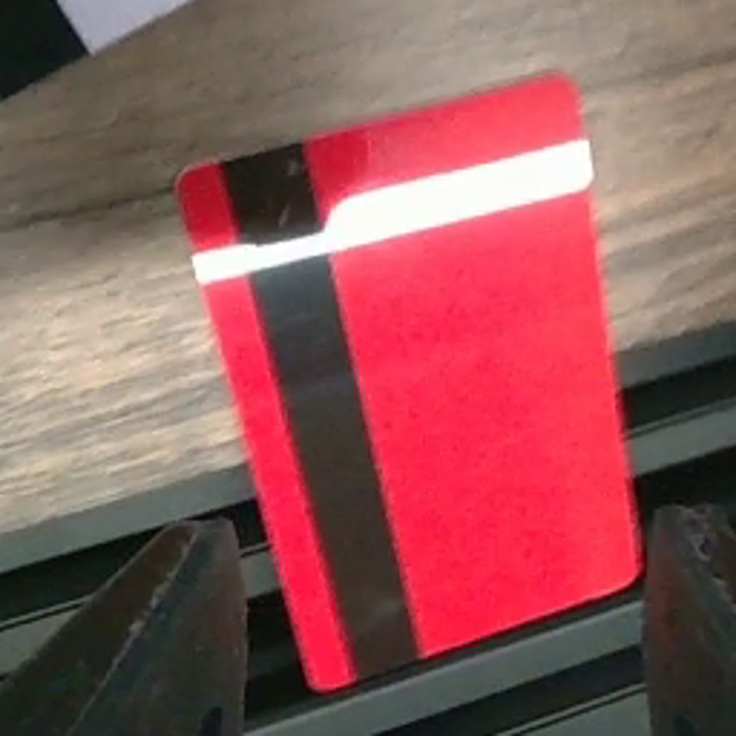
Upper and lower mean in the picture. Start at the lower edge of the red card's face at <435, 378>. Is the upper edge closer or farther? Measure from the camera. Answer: closer
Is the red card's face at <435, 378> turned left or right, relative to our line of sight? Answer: right
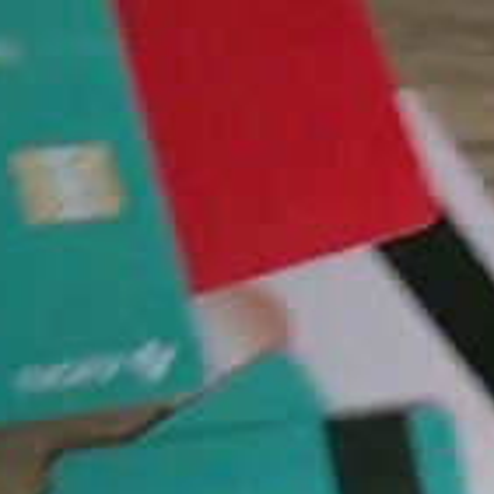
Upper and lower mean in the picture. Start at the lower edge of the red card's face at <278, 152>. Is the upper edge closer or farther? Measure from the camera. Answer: farther
